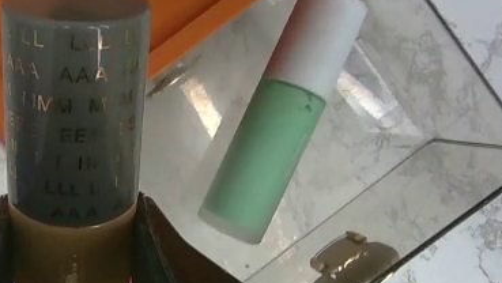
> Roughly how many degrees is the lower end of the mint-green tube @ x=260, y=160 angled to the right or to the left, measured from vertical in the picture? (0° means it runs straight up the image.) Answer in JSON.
{"direction": "left", "degrees": 25}
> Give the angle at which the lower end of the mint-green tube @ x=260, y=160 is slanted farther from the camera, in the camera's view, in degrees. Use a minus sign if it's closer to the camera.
-1
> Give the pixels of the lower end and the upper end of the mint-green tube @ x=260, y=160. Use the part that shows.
x=226, y=233 and x=295, y=85
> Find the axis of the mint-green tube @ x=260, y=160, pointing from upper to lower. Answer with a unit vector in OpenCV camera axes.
[-0.41, 0.91, -0.04]
